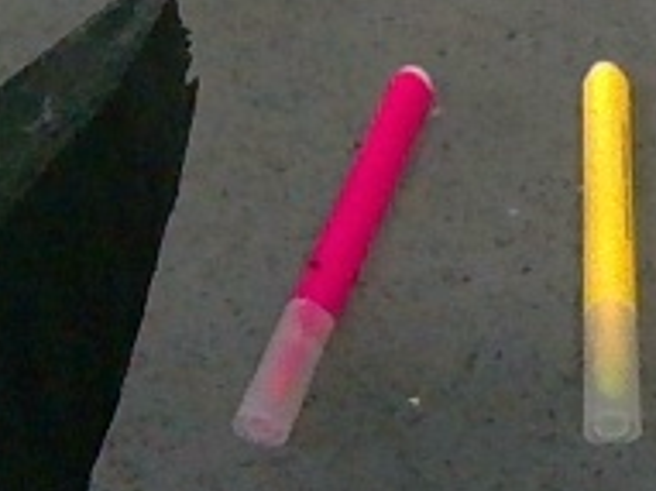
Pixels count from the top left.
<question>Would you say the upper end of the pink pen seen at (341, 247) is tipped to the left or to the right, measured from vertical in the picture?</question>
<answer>Right</answer>
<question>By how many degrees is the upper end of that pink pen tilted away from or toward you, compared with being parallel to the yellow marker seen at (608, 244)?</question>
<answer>3° toward</answer>
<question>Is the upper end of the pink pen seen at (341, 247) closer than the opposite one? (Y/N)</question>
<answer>N</answer>
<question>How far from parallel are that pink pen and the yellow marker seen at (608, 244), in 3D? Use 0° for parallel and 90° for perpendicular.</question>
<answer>14°</answer>
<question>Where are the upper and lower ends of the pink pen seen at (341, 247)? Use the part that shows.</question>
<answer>(423, 71) and (251, 442)</answer>
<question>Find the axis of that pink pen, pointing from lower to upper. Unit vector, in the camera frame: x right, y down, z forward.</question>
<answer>[0.36, -0.76, 0.54]</answer>
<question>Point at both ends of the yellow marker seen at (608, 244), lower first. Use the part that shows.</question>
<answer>(613, 441) and (604, 63)</answer>
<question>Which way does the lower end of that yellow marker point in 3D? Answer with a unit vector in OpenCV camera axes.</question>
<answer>[-0.12, 0.80, -0.59]</answer>
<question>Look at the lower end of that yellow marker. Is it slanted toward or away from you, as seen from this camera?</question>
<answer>Toward</answer>
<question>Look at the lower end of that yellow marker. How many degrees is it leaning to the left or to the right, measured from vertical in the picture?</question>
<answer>1° right</answer>
